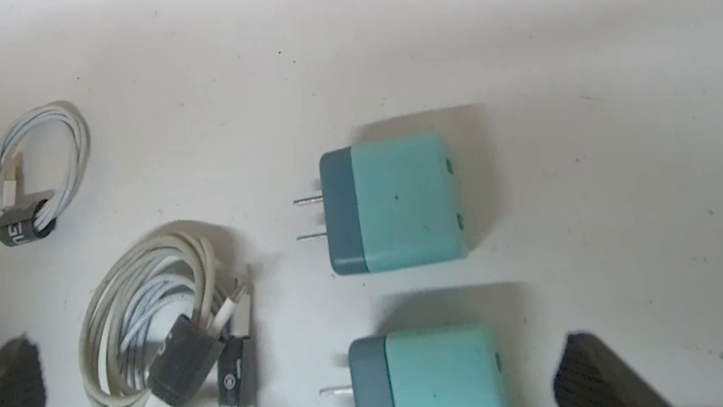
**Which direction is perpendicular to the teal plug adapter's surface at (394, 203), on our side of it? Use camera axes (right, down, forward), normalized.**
[-0.21, -0.06, -0.98]

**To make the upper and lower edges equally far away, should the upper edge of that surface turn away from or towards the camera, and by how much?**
Turn it towards the camera by 4°

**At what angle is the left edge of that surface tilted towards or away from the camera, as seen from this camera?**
Away by 9°

